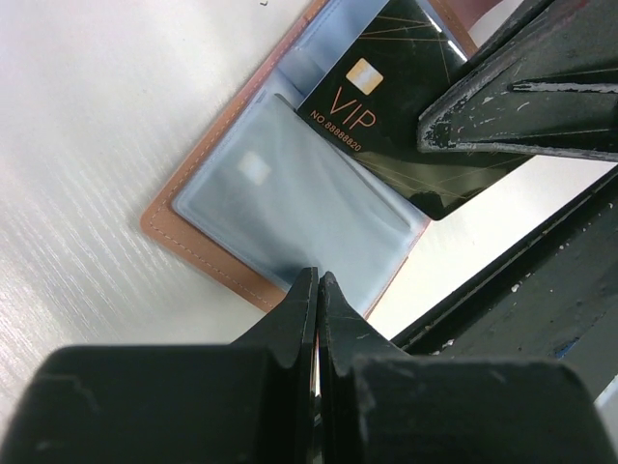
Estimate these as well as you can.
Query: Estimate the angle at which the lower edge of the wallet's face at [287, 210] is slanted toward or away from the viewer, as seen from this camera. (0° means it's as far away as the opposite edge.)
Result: 7° away from the viewer
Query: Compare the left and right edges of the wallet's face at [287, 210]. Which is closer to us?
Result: the left edge
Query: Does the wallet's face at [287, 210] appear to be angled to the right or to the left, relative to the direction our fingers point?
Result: to the right
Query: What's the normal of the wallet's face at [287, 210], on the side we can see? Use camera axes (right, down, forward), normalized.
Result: (0.32, 0.17, -0.93)
